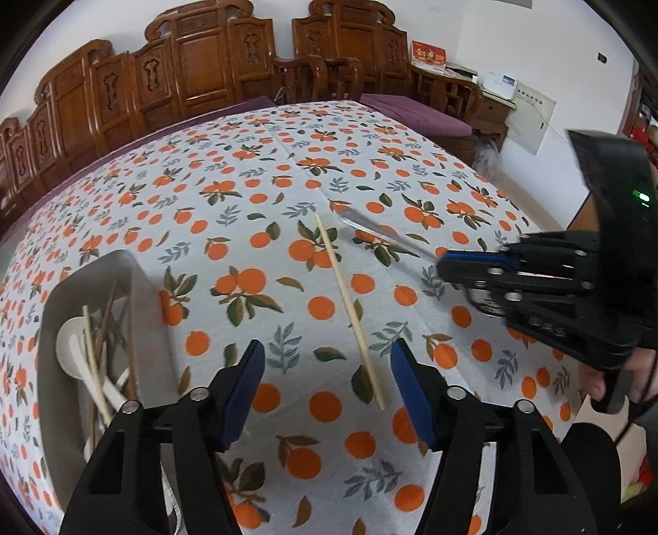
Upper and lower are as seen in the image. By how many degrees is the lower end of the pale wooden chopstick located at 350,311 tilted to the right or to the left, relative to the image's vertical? right by 19°
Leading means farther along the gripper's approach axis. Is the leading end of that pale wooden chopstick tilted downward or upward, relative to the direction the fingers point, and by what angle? up by 39°
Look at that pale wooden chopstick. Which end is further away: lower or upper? upper
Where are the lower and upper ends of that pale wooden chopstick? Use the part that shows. 383,409 and 316,213
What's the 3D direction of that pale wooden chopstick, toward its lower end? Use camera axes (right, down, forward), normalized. x=0.25, y=0.76, z=-0.60
